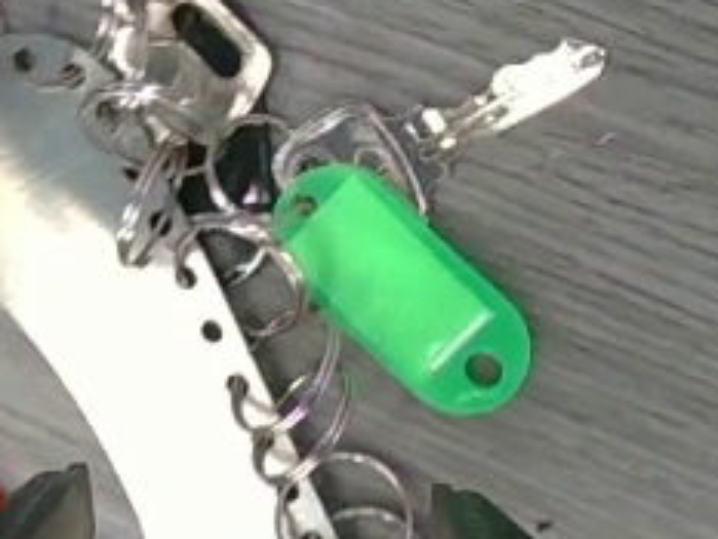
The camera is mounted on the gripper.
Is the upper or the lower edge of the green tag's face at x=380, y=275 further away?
Lower
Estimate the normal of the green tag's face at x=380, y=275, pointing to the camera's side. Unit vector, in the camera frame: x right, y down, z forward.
x=-0.28, y=0.15, z=-0.95
